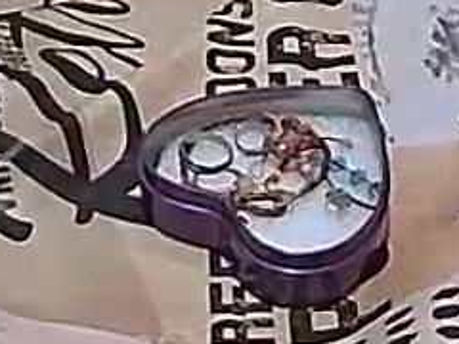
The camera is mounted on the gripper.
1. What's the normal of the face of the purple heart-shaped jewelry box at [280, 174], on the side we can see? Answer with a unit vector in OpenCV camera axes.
(0.00, -0.68, -0.73)
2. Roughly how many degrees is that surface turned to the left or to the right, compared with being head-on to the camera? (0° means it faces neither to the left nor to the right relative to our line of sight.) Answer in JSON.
{"direction": "right", "degrees": 2}
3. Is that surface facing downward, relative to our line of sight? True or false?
False.
